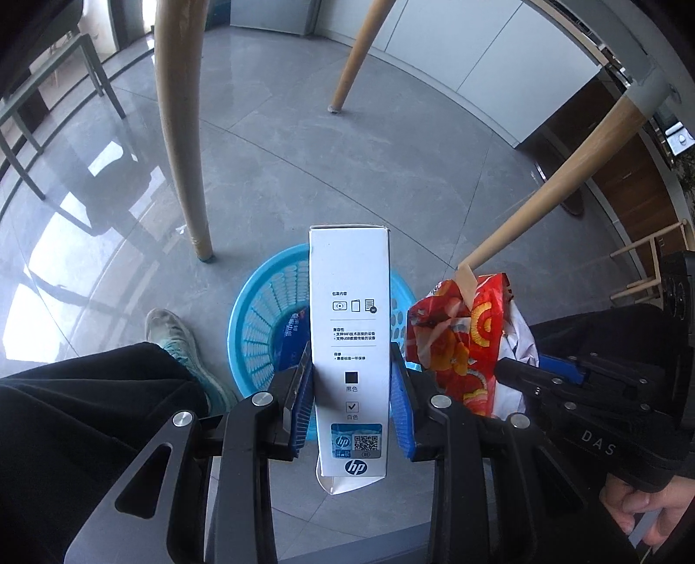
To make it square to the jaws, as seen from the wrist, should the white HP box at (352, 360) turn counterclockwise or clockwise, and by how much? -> turn it 1 degree clockwise
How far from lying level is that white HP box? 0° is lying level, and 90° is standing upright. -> 15 degrees
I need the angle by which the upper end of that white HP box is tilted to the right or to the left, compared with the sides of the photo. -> 1 degree to the left
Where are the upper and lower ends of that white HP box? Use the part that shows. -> (350, 224) and (353, 494)
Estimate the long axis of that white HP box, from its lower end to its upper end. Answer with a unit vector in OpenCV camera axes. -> (-0.01, -1.00, 0.00)
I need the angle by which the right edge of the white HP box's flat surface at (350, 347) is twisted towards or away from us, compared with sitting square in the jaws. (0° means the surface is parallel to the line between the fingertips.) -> 3 degrees towards us
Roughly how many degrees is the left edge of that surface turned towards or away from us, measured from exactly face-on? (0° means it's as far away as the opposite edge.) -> 2 degrees away from us
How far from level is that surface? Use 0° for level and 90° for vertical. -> 22 degrees
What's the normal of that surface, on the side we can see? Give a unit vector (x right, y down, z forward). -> (-0.05, 0.00, -1.00)
